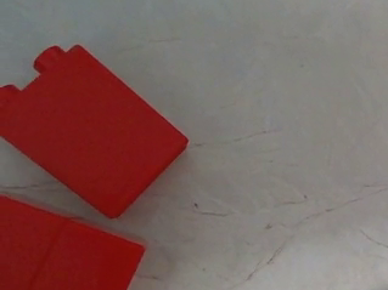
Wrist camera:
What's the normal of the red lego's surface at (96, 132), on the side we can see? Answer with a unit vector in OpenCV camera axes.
[0.06, -0.14, -0.99]
